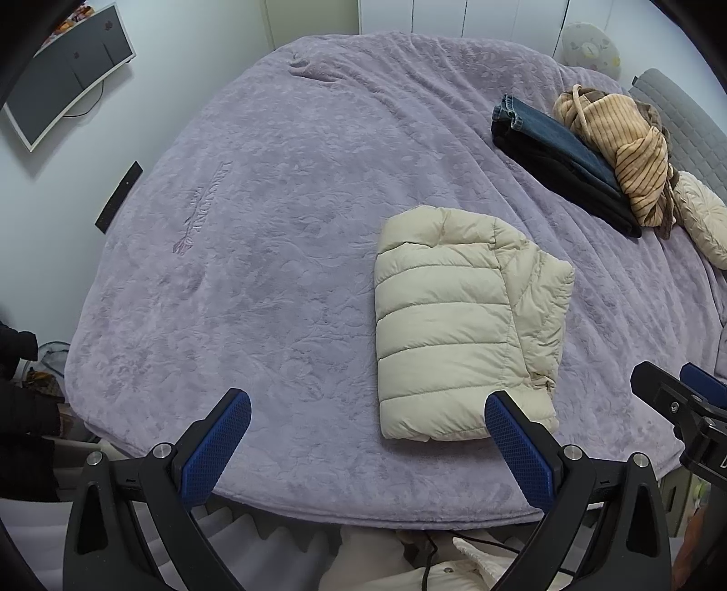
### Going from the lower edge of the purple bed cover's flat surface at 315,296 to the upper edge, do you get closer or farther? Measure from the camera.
farther

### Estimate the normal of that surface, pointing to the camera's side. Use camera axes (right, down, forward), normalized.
x=-0.03, y=-0.43, z=-0.90

